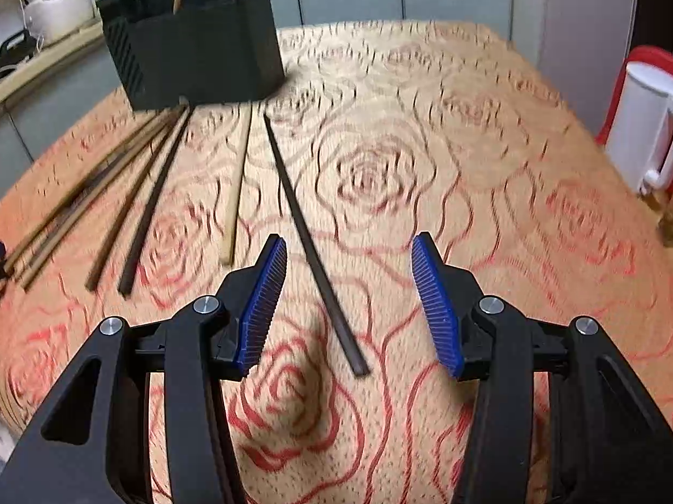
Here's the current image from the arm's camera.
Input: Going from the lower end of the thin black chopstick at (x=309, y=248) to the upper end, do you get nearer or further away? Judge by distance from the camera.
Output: further away
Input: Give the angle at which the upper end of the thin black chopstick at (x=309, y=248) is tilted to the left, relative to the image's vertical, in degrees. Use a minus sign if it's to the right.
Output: 21
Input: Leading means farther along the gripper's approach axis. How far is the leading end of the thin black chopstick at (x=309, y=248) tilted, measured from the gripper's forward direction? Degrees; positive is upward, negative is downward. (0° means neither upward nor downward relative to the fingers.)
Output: 20
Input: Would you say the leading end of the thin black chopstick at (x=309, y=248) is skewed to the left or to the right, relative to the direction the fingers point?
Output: left
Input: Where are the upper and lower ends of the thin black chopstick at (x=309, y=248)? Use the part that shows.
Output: (x=263, y=114) and (x=363, y=377)
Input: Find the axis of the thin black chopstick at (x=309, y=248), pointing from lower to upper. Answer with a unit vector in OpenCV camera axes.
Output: (-0.32, -0.72, 0.61)
